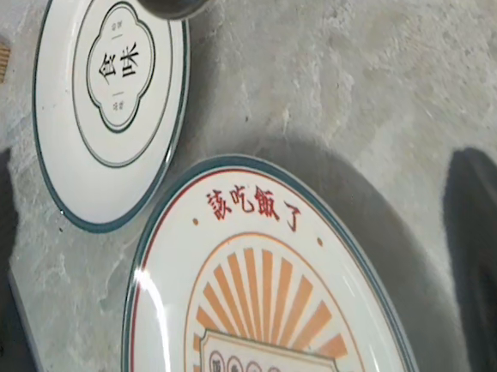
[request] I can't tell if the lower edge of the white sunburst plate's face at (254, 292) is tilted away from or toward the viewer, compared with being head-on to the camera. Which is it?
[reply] Away from the viewer
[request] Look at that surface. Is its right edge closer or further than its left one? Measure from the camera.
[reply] Closer
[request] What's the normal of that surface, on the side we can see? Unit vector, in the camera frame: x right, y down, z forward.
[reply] (-0.65, 0.16, -0.74)
